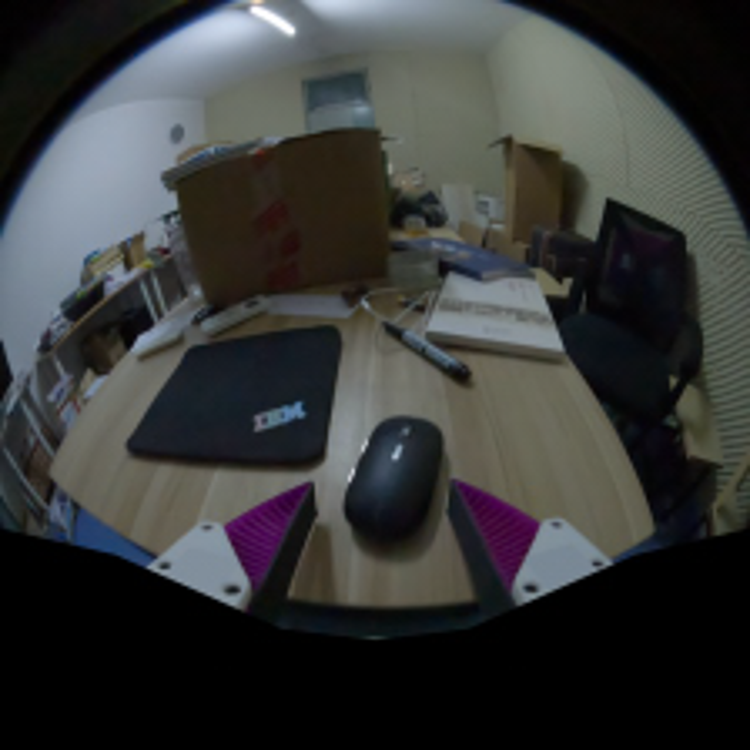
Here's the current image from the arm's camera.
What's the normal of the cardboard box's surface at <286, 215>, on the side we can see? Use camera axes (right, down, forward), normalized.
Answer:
x=0.08, y=0.62, z=-0.78
